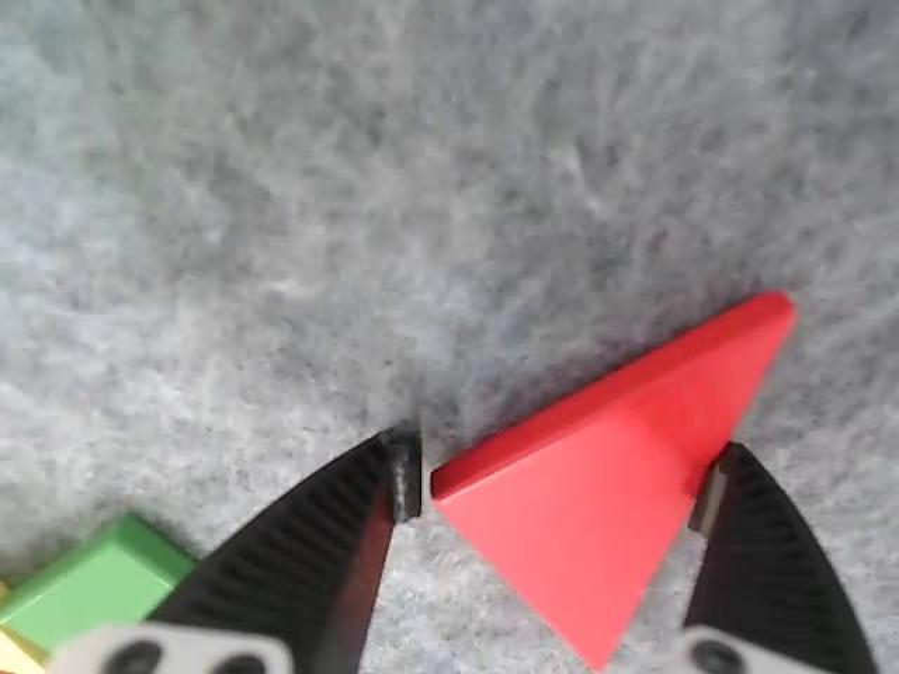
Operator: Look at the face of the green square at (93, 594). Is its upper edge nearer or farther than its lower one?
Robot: nearer
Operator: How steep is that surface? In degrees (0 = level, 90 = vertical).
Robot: 3 deg
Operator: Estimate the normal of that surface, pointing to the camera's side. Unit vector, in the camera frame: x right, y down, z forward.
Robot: (0.00, 0.51, -0.86)
